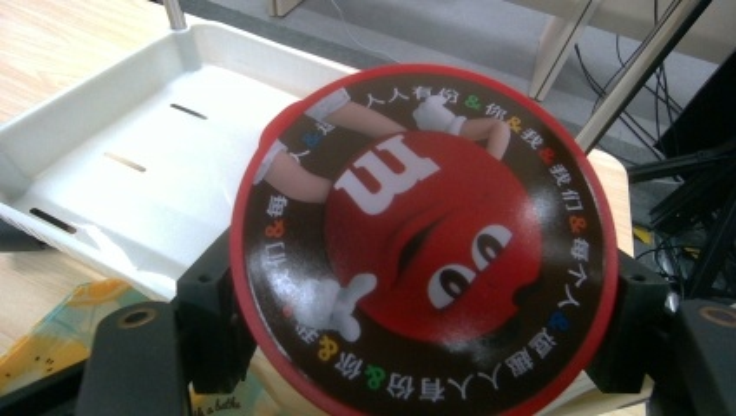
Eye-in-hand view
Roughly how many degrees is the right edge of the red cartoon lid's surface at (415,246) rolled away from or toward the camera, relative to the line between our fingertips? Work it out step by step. Normal (right, down, forward): [0.02, -0.30, -0.95]
Line between the fingertips: [1.00, 0.01, 0.01]
Result: 0 deg
